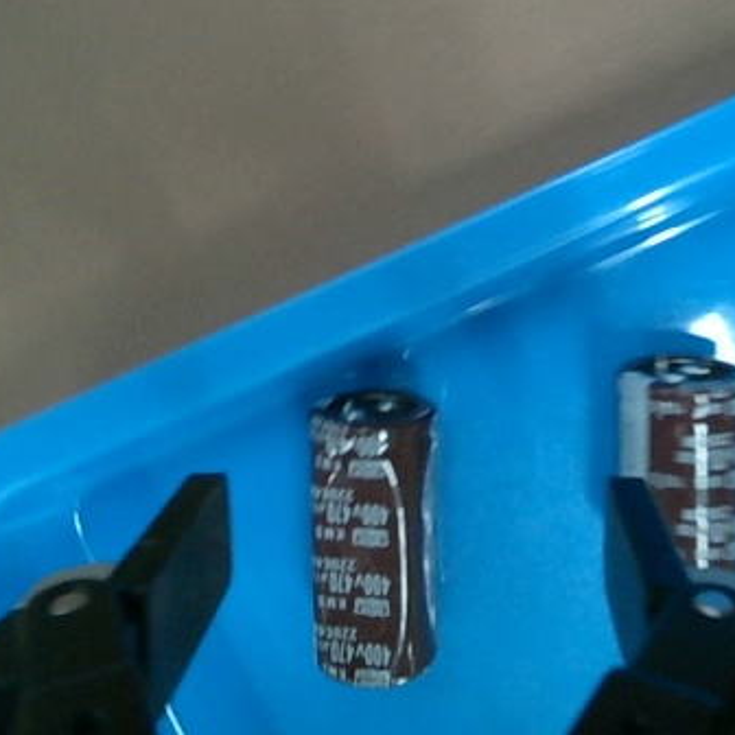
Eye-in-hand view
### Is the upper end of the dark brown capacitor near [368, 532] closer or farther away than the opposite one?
closer

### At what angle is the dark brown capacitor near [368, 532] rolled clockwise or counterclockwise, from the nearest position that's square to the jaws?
0 degrees

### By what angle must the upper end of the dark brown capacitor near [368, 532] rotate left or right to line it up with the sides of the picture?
turn it 2 degrees right

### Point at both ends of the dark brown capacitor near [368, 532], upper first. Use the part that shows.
[363, 392] and [374, 687]

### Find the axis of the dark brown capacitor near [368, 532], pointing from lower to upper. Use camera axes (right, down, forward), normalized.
(-0.04, -0.95, -0.29)

